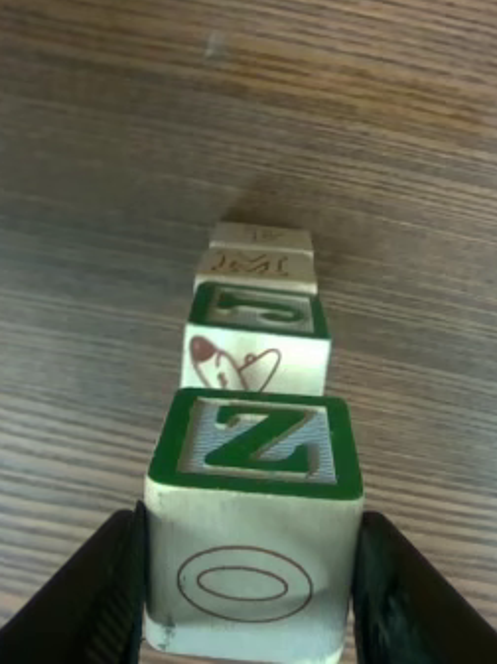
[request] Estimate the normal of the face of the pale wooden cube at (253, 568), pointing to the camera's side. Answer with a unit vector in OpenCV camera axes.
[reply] (-0.05, 0.29, -0.96)
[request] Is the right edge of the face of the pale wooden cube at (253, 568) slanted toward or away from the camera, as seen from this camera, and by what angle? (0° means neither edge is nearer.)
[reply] Toward the camera by 3°
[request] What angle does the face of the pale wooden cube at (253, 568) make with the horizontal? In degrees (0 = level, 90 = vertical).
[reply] 5°
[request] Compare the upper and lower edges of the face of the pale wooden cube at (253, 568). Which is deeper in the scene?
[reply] The lower edge
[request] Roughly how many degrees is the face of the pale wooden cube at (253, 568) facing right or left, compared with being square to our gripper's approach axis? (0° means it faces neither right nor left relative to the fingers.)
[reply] Left by 2°
